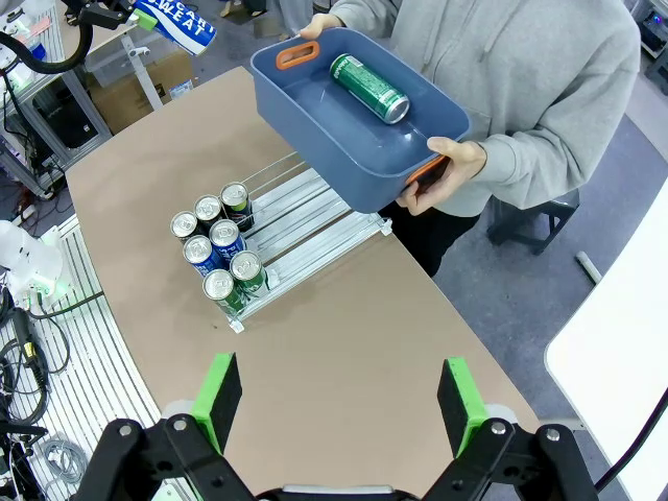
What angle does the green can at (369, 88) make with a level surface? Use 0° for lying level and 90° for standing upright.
0 degrees.
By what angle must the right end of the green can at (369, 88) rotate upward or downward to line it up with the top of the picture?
Turn it 38 degrees upward.
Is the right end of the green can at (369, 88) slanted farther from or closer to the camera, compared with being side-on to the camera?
Closer to the camera.
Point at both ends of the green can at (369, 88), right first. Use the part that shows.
(404, 116) and (333, 61)
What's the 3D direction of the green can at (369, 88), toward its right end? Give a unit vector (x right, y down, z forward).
[0.65, 0.71, -0.28]
